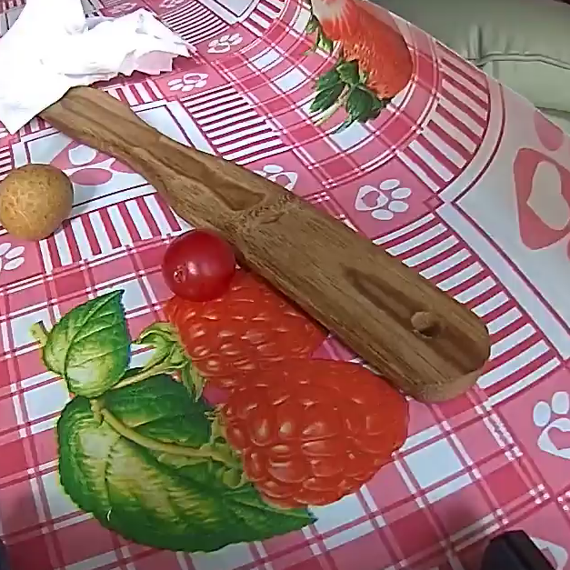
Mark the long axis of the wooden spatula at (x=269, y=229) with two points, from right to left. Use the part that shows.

(x=474, y=380) and (x=53, y=95)

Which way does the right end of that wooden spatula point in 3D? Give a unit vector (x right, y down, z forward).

(0.70, 0.53, -0.49)

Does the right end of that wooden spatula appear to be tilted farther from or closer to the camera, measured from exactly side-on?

Closer.

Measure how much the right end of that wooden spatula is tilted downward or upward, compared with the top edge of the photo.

34° down.

